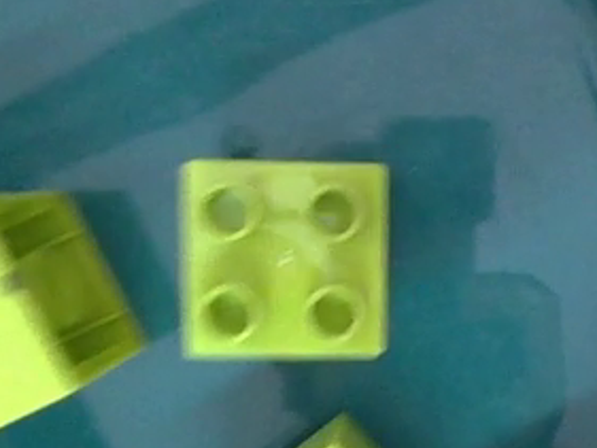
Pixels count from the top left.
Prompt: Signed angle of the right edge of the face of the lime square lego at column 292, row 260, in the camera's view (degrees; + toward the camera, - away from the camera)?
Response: 8

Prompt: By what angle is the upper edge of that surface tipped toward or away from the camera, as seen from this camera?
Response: toward the camera by 6 deg

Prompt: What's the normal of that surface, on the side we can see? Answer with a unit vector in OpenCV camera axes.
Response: (-0.13, 0.07, -0.99)

